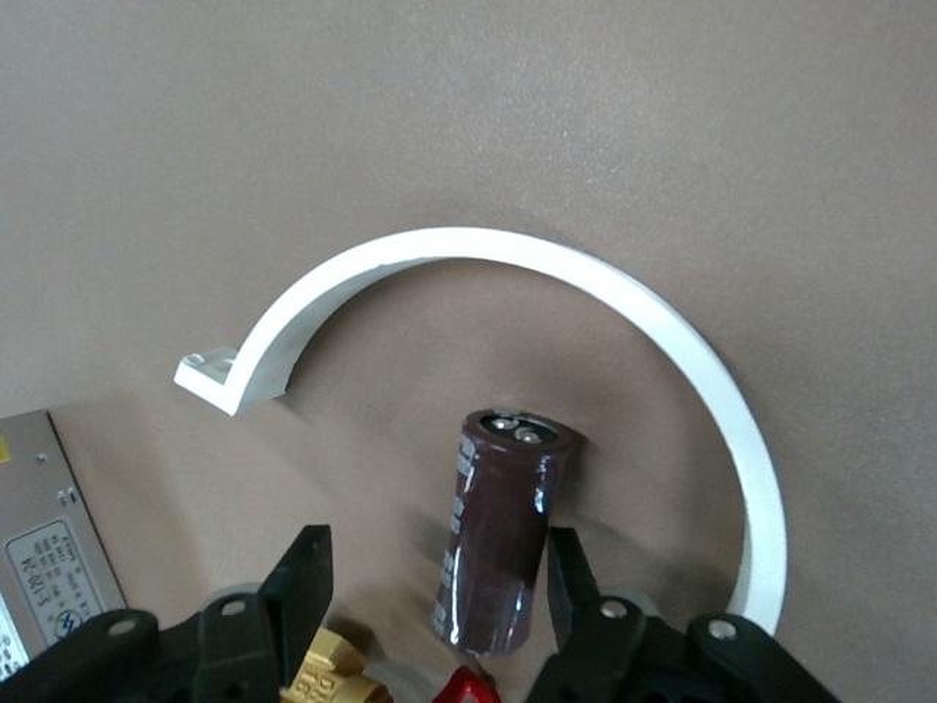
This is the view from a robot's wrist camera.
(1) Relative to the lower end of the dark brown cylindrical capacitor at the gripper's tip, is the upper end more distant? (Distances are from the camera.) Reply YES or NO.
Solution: NO
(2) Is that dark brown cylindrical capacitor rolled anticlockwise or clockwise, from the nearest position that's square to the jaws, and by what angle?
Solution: 11° clockwise
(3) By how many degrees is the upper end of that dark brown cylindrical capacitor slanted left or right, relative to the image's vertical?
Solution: 11° right
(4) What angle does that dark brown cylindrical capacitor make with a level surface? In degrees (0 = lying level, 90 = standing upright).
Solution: 4°
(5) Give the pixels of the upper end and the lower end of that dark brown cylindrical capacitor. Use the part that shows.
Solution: (520, 412) and (475, 654)
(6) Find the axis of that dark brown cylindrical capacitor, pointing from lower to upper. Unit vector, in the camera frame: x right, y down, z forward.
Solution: x=0.16, y=-0.97, z=-0.16
